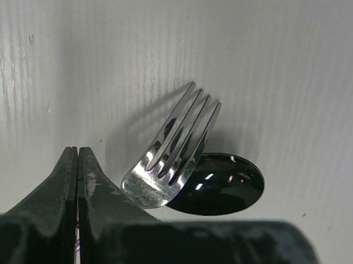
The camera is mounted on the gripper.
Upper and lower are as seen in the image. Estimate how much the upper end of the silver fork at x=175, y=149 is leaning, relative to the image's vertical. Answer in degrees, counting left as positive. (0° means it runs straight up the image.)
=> -31
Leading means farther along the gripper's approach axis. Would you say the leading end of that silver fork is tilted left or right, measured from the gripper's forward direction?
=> right
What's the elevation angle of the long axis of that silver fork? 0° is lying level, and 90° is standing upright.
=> 19 degrees
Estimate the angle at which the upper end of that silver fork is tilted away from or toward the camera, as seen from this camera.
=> 6 degrees away
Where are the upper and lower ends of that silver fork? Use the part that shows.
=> x=210, y=91 and x=140, y=206
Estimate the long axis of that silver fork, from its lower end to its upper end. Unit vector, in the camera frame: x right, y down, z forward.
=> x=0.51, y=-0.85, z=0.15
